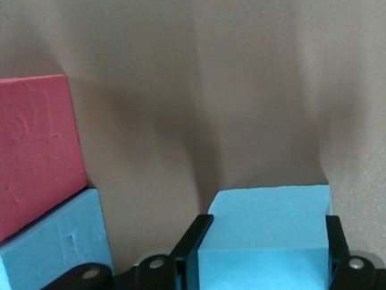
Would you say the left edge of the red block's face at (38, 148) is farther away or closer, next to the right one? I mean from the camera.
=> closer
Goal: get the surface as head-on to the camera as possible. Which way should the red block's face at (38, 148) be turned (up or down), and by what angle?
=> turn it down by 3 degrees
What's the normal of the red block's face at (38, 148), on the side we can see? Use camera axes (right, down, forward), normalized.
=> (0.94, -0.05, -0.33)
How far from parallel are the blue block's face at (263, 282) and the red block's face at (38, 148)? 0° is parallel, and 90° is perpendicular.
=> 90 degrees
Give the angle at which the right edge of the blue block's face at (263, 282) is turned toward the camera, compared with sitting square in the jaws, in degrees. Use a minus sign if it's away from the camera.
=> 3
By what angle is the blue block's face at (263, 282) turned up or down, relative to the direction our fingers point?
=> down by 1 degree
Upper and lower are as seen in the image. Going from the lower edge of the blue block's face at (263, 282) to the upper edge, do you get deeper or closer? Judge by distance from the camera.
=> closer
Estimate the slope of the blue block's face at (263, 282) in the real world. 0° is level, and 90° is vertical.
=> 6 degrees
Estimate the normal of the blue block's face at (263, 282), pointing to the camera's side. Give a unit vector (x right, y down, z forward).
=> (-0.31, 0.19, -0.93)
